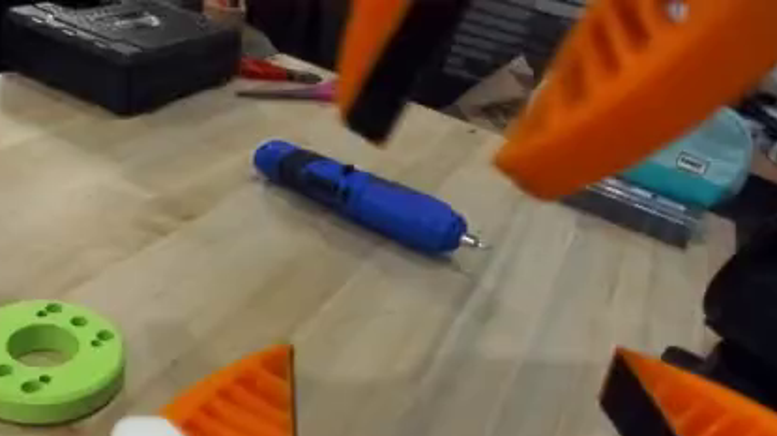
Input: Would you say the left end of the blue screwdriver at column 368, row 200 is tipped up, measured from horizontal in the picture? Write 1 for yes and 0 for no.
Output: 1
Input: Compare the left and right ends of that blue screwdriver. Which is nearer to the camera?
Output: The right end
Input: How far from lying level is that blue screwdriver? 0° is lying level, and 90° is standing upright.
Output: 2 degrees
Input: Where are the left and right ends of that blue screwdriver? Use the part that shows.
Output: column 256, row 151 and column 482, row 249
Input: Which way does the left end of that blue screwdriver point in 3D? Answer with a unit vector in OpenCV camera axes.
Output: (-0.87, -0.39, 0.30)
